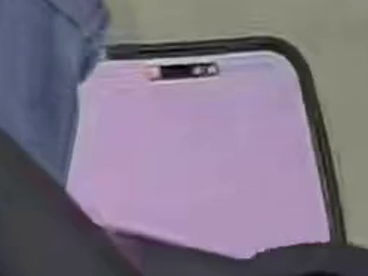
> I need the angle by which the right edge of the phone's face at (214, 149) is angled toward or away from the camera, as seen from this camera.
Away from the camera by 26°
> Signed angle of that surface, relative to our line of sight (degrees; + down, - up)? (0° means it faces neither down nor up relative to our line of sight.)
-18
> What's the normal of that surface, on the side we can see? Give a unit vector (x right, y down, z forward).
x=0.40, y=-0.29, z=-0.87
